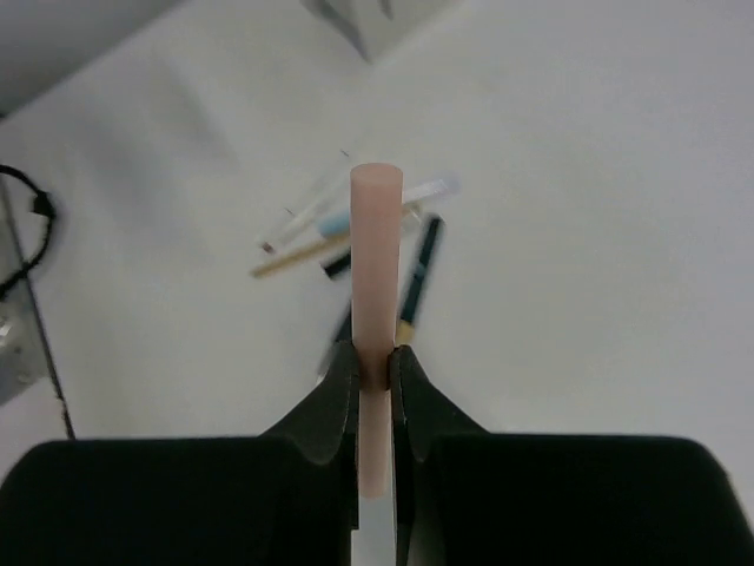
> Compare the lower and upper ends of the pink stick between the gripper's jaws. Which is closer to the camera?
upper
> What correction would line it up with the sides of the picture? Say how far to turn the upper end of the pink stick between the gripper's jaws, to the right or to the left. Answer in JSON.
{"turn": "none", "degrees": 0}
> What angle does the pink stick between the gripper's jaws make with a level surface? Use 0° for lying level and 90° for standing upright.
51°
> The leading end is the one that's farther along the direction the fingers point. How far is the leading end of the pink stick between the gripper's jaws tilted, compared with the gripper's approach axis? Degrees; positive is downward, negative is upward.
-72
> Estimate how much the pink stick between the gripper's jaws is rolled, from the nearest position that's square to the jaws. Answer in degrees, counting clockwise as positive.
1
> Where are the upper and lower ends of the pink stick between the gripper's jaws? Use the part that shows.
<376, 164> and <375, 497>
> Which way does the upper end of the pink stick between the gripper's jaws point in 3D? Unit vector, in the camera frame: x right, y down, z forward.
x=0.01, y=-0.86, z=-0.50
